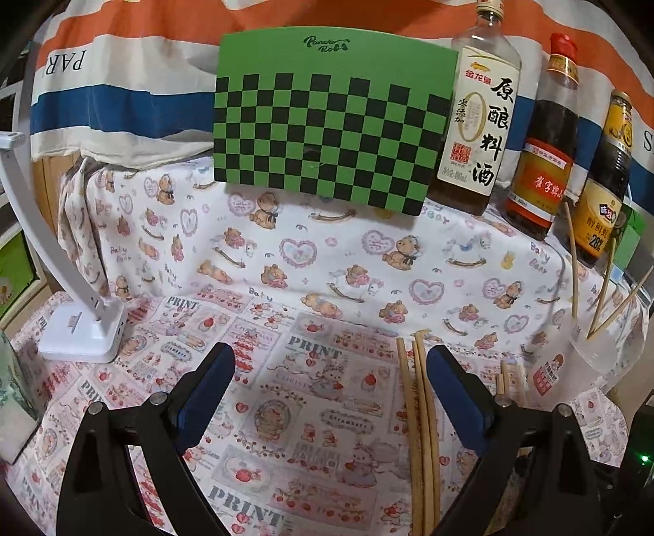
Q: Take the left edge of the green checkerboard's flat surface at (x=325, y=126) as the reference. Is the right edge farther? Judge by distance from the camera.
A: Nope
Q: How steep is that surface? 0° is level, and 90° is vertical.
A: 86 degrees
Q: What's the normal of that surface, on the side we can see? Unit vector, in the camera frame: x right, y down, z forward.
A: x=-0.20, y=0.57, z=-0.80
